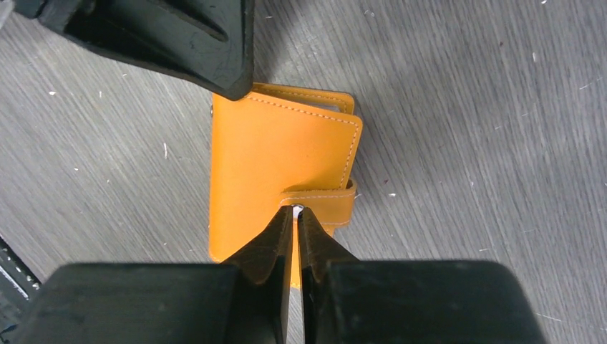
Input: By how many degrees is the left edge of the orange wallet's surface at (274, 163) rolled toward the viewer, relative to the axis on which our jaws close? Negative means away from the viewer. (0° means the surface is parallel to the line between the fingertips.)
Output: -10
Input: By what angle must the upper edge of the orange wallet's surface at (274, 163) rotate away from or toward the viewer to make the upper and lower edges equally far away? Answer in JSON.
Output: {"turn": "away", "degrees": 17}
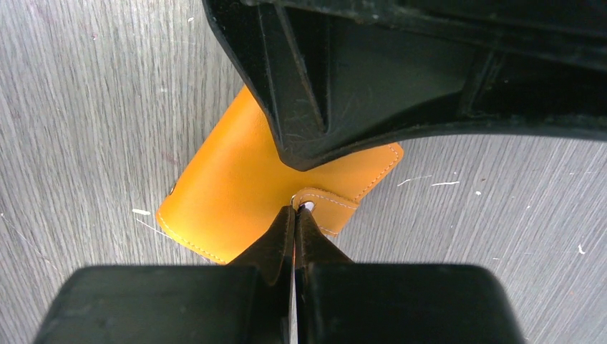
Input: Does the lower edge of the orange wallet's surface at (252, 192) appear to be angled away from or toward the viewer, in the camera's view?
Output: away
